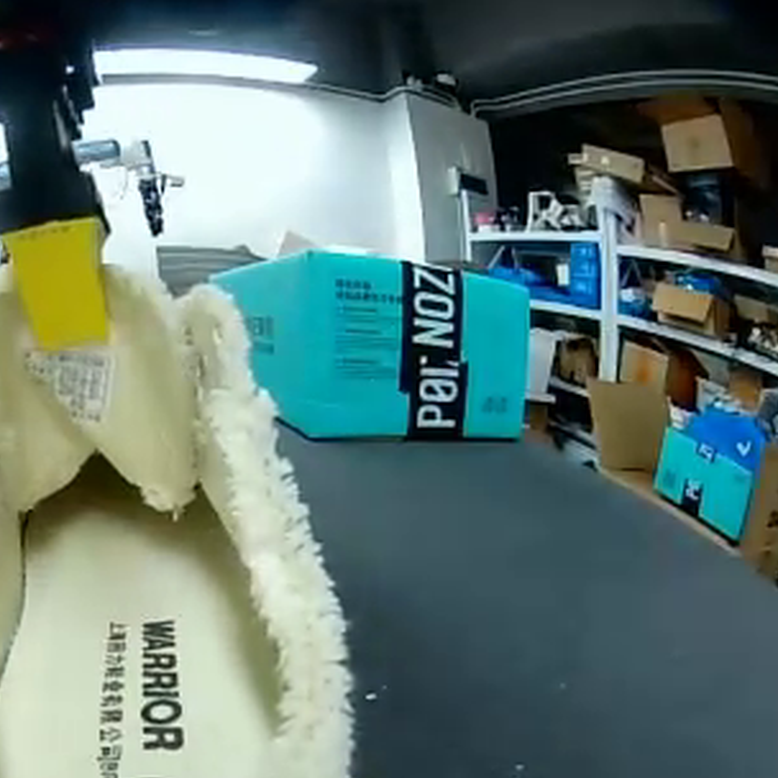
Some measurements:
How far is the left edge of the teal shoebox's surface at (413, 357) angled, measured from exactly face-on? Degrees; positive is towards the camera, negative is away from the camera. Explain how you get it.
Normal (right, down, forward): x=0.49, y=0.17, z=-0.85
Result: 32
